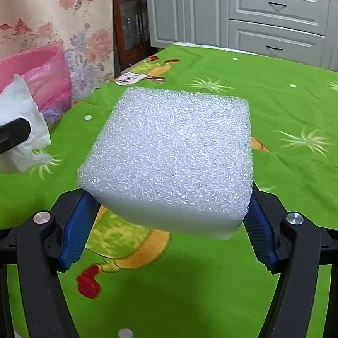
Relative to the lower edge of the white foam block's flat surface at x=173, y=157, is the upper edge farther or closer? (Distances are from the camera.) Farther
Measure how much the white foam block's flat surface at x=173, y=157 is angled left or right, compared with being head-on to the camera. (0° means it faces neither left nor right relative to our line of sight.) 4° left
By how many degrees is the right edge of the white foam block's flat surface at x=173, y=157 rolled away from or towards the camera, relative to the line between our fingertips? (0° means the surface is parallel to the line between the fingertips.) 4° towards
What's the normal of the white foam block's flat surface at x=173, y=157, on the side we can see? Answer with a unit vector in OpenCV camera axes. [-0.07, -0.55, -0.83]
